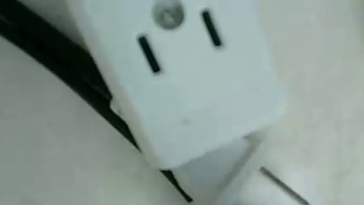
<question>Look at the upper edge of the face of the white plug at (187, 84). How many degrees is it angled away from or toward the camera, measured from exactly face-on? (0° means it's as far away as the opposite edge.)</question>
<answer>0 degrees.</answer>
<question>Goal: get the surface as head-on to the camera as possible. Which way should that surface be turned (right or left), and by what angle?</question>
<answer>Turn it 9 degrees left.</answer>
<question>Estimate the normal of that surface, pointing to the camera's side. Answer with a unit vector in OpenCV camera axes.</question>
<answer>x=0.14, y=0.04, z=-0.99</answer>
